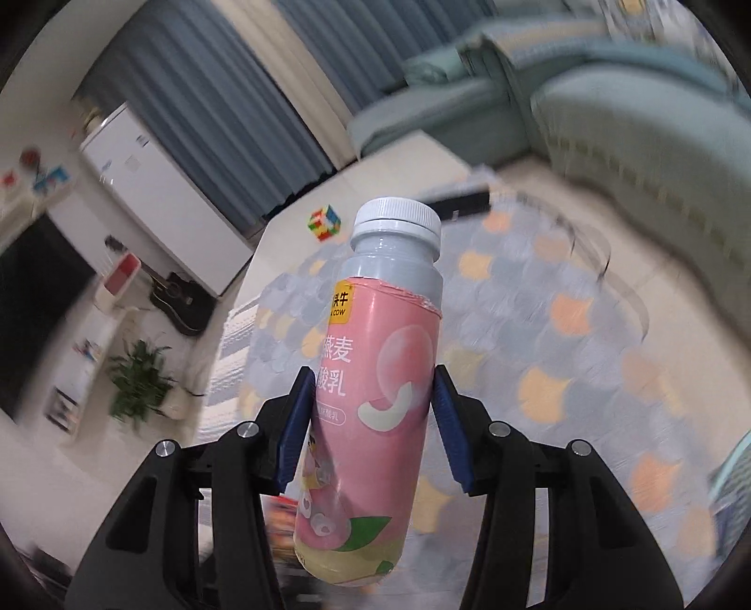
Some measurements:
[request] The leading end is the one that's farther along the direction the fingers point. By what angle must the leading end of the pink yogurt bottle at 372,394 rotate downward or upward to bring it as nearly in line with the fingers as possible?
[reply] Turn it 58 deg down.
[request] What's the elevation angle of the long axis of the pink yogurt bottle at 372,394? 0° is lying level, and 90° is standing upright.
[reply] 18 deg.
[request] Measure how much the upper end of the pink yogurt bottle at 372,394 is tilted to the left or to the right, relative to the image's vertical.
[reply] 10 deg right.
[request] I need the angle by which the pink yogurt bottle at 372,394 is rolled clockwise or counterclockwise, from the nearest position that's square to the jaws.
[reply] 11 deg CW.
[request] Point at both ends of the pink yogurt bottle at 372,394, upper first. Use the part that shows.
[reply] 404,198 and 337,584
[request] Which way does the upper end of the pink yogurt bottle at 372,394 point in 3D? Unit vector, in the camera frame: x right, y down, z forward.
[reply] [0.17, -0.94, 0.29]
